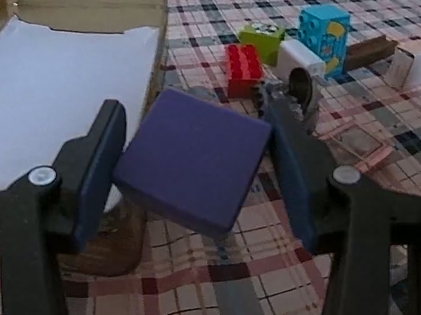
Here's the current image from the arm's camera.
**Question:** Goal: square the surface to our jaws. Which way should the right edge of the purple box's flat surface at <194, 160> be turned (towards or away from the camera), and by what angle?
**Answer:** turn it away from the camera by 3°

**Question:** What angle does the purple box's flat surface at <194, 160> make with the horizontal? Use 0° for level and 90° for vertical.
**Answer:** 25°

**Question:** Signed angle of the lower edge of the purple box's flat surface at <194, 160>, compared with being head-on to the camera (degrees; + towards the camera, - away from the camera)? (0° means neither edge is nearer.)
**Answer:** 20

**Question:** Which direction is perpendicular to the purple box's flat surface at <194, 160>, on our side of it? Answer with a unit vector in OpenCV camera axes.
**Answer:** x=0.01, y=-0.36, z=-0.93

